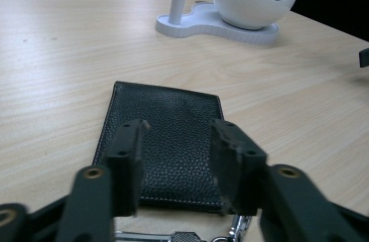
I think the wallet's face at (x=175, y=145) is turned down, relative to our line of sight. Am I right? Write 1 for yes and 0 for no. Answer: 0
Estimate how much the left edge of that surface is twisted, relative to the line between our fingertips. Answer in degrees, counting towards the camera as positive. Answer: 8
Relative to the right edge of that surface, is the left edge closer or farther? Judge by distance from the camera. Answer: closer
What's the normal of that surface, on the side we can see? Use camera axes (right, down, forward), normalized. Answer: x=0.21, y=-0.70, z=-0.69
